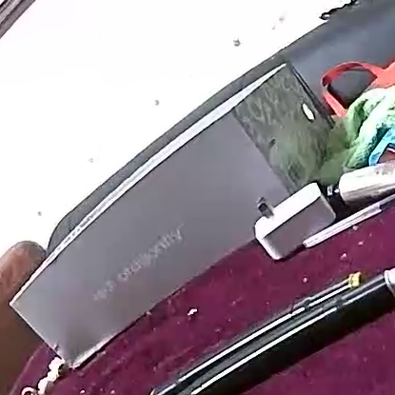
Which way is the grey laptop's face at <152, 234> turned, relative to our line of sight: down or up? down
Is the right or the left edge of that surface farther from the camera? the left edge
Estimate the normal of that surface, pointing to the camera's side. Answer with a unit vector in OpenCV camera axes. (-0.27, 0.42, -0.86)
